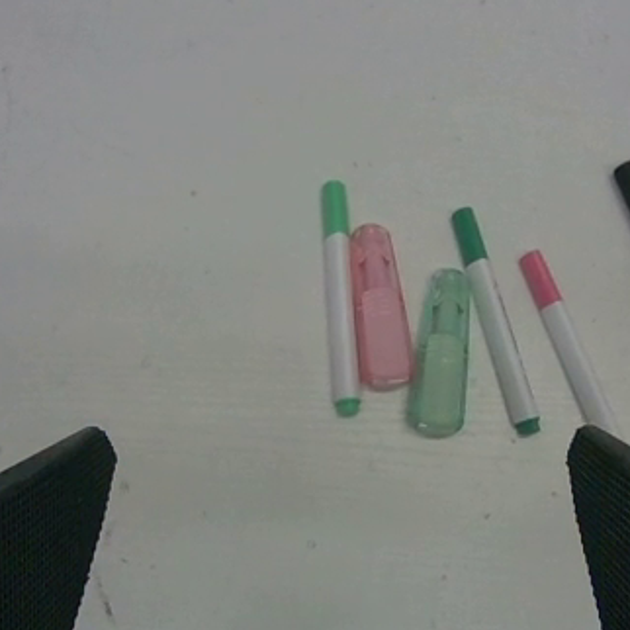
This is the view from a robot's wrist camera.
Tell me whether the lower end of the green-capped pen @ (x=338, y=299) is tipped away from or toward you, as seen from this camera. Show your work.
Ends: lower (x=344, y=416); upper (x=332, y=181)
Axis, upper to lower (right, down, forward): [0.04, 0.96, -0.29]
Result: Toward.
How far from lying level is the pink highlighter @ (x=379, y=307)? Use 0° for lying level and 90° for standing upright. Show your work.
Ends: lower (x=388, y=390); upper (x=369, y=223)
Axis, upper to lower (right, down, forward): [0.08, 0.93, -0.35]
Up: [0.02, -0.29, -0.96]
Result: 4 degrees.
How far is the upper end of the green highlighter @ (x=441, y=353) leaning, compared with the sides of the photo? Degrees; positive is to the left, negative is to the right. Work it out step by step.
Ends: upper (x=450, y=268); lower (x=433, y=437)
Result: -6
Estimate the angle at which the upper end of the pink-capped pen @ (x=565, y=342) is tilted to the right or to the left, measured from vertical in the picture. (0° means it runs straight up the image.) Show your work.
Ends: upper (x=528, y=252); lower (x=602, y=433)
Result: 22 degrees left.
